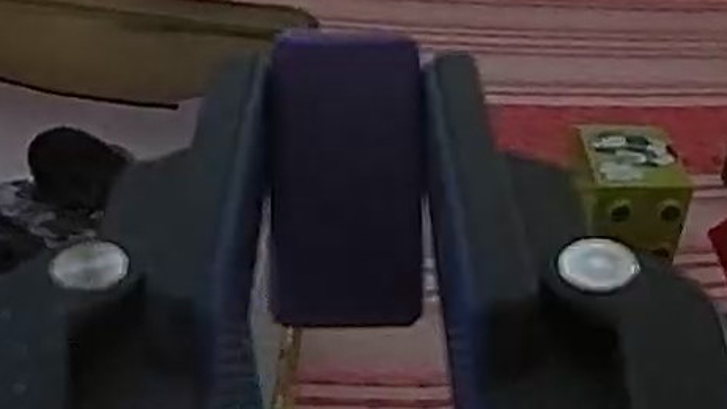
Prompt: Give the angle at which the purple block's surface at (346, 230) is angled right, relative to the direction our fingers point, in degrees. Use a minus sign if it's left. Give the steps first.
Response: Normal (right, down, forward): [0.05, 0.29, -0.96]
Fingers: [-0.03, -0.60, 0.80]
Result: 1

